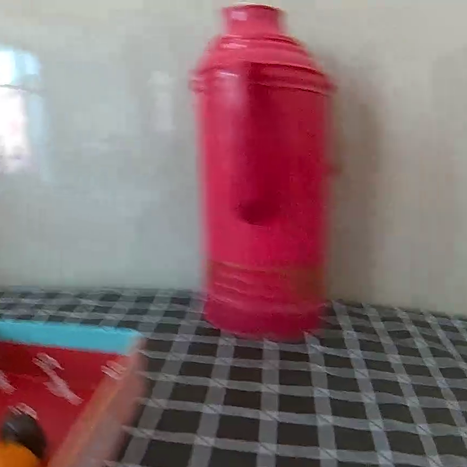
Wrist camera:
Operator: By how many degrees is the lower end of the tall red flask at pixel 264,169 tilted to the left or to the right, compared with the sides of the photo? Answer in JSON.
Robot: {"direction": "right", "degrees": 4}
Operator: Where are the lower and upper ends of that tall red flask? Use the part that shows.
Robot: 265,337 and 243,5
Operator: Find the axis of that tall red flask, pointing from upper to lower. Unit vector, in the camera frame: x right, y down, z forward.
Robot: (0.03, 0.97, 0.25)
